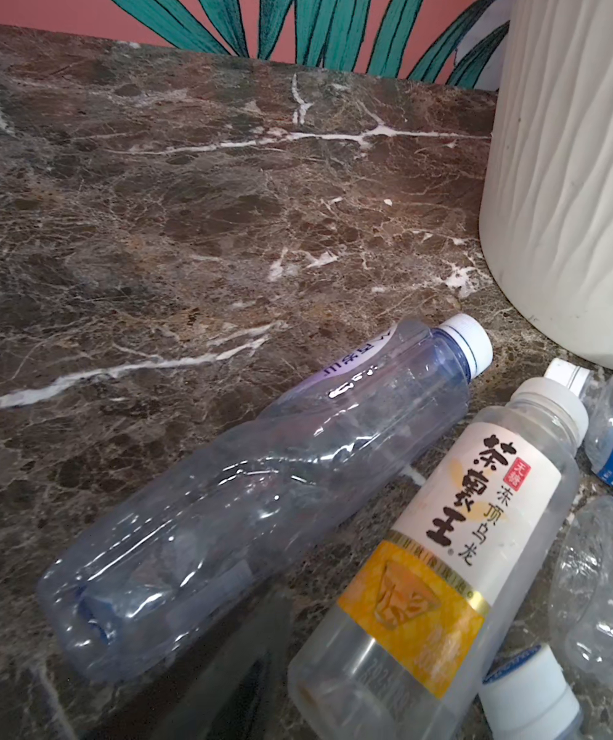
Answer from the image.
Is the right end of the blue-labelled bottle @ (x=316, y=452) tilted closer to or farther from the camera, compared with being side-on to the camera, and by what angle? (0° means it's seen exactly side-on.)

farther by 5°

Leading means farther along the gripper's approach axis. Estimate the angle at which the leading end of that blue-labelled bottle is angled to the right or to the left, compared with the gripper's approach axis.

right by 48°

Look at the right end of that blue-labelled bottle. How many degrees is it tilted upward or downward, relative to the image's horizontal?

up by 37°

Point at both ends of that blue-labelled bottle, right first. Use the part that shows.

(x=481, y=326) and (x=60, y=646)

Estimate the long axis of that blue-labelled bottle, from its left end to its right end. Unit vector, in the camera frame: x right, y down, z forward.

(0.83, -0.54, 0.15)

